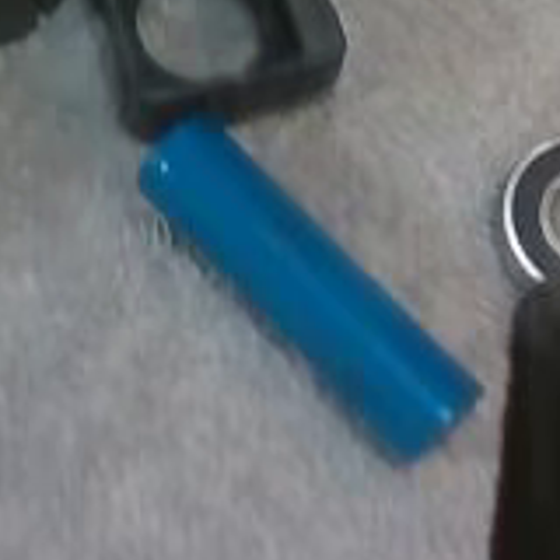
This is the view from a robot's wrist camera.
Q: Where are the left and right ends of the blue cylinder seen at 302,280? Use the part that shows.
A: 160,140 and 453,429
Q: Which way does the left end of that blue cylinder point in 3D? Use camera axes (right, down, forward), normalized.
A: (-0.70, -0.70, 0.13)
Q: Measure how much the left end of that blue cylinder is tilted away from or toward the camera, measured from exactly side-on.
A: 7 degrees away from the camera
